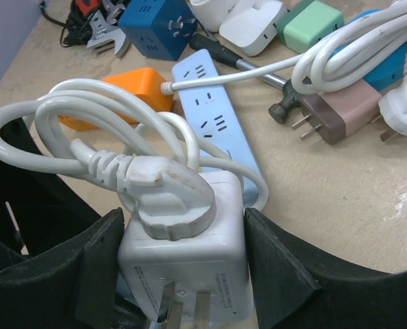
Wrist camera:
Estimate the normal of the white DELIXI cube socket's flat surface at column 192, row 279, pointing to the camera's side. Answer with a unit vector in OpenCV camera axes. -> (-0.03, 0.52, -0.85)
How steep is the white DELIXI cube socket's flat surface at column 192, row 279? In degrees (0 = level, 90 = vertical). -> 60 degrees
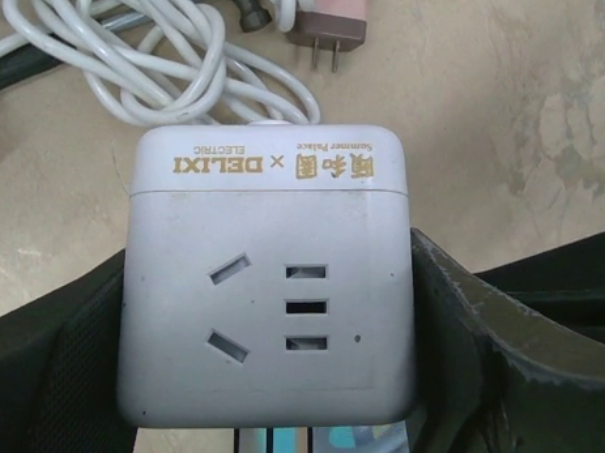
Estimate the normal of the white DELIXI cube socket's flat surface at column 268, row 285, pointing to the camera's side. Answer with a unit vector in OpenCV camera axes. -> (0.01, -0.07, -1.00)
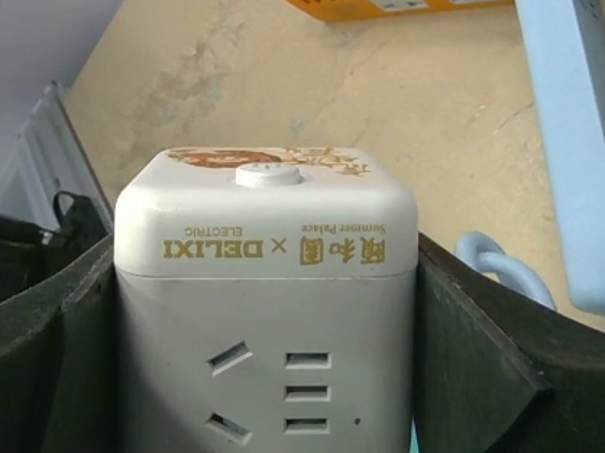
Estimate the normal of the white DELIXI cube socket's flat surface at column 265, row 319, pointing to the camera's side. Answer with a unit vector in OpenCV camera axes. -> (0.06, 0.20, -0.98)
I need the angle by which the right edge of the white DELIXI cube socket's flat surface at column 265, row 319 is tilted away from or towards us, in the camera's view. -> 0 degrees
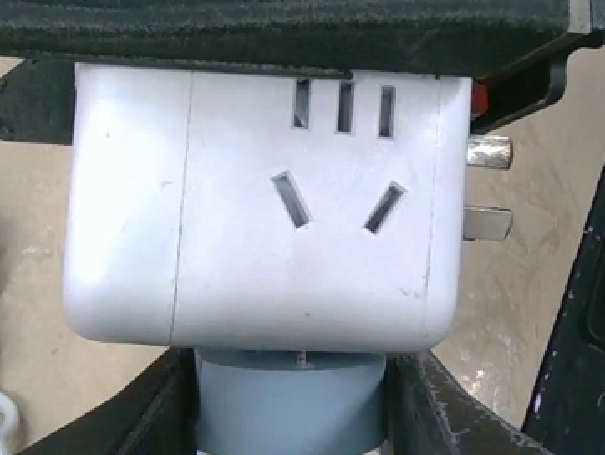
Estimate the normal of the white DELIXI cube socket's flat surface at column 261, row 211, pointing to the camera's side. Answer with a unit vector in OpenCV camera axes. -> (0.08, 0.04, -1.00)
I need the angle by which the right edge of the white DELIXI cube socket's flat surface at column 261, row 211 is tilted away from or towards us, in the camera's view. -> 1 degree away from us
